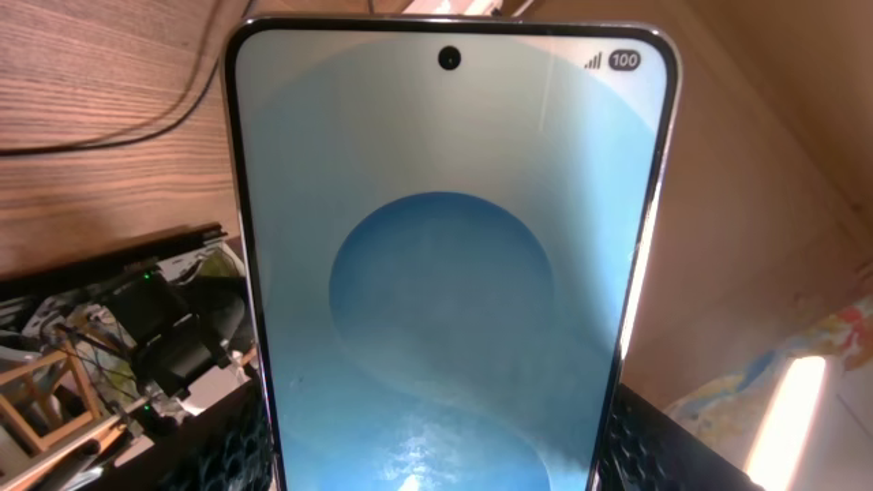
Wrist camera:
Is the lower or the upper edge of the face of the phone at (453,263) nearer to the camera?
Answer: the upper edge
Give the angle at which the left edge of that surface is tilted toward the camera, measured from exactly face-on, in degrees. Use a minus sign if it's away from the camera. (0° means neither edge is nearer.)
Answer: -1
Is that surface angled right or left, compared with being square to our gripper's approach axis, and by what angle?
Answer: 3° left
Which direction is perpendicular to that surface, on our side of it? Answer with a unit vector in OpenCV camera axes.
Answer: (-0.05, 0.34, -0.94)
